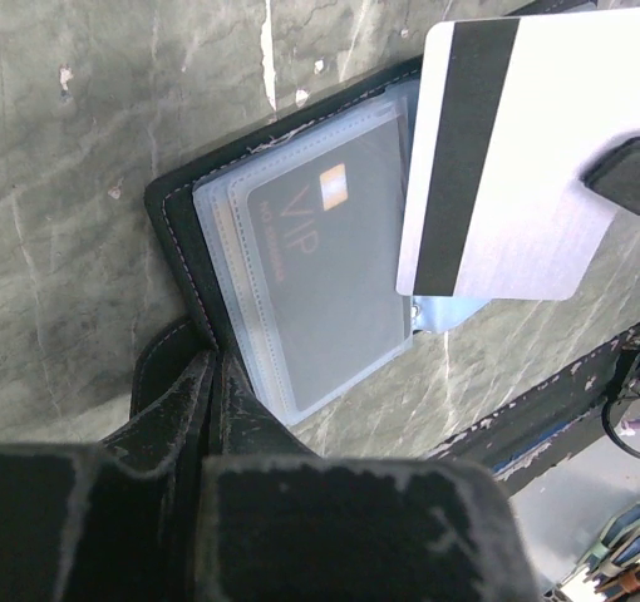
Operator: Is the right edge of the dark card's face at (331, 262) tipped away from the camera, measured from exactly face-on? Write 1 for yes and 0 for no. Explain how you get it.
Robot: Normal (right, down, forward): [0.62, 0.44, -0.65]
Result: 1
